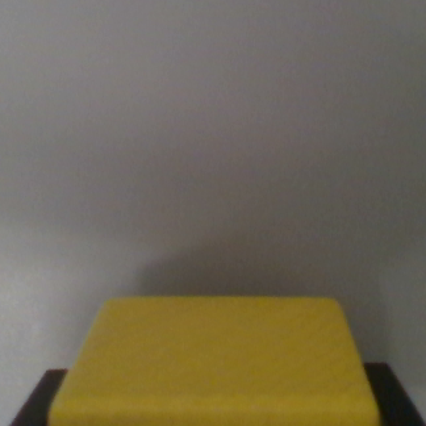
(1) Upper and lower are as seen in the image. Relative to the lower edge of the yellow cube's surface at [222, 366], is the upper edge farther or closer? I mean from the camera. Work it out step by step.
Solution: Normal (right, down, forward): (-0.01, -0.94, -0.34)
Result: farther
